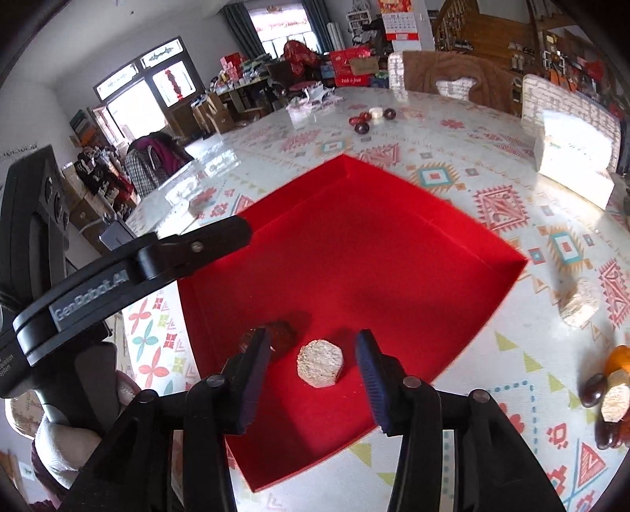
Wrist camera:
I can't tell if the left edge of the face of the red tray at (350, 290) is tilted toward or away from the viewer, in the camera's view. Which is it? Away.
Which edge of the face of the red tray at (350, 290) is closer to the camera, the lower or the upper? Lower.
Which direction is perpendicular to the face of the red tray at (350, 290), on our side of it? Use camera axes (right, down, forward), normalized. [-0.26, -0.63, -0.73]
